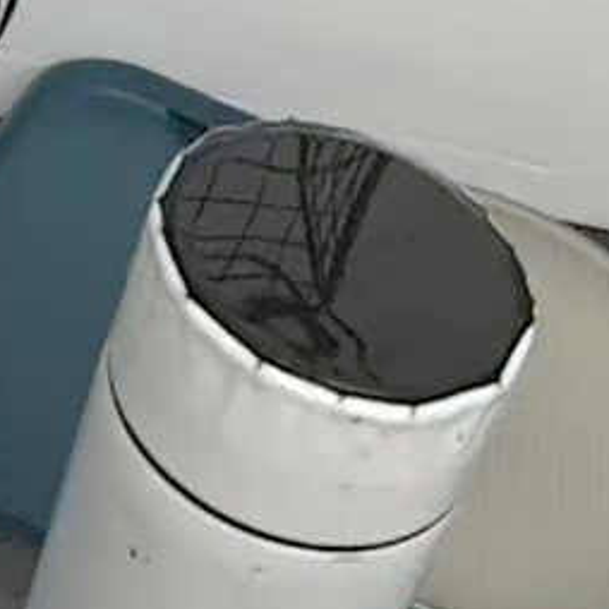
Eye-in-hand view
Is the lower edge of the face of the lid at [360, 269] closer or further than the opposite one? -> Closer
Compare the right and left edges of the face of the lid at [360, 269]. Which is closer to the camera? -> Left
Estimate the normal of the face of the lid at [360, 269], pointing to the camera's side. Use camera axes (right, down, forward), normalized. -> (0.29, -0.70, -0.65)
